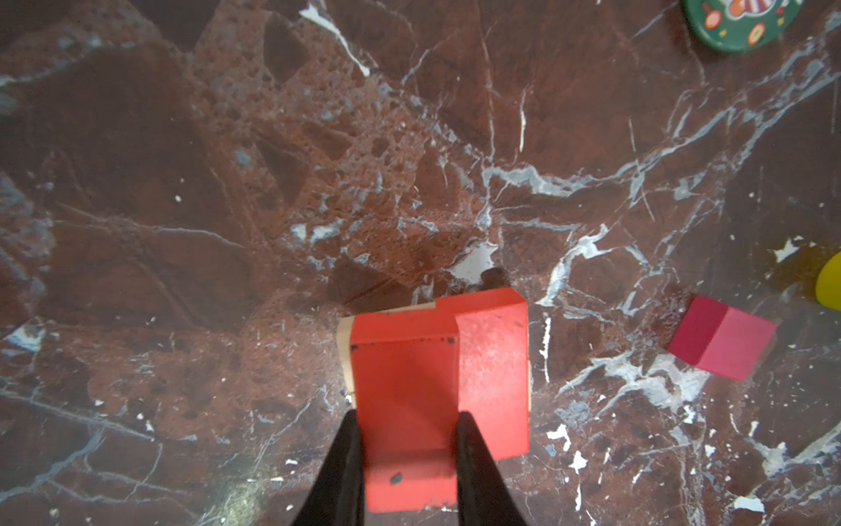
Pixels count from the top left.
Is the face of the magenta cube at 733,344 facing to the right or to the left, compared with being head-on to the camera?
To the right
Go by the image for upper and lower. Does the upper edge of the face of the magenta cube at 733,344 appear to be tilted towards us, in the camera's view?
Yes
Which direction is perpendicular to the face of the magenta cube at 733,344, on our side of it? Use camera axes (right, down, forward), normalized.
[0.12, 0.26, -0.96]
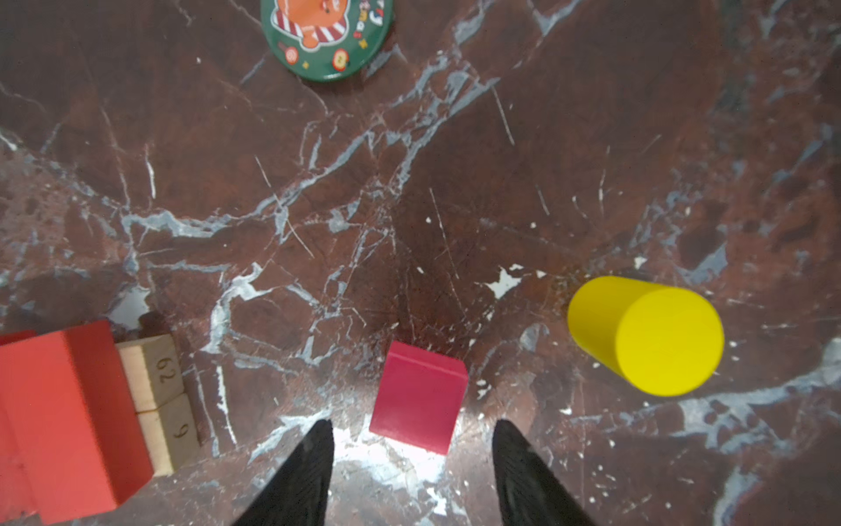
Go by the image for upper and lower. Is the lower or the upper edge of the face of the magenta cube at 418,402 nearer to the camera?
The upper edge
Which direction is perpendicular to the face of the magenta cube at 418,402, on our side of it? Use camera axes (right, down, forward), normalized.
[-0.03, 0.08, -1.00]
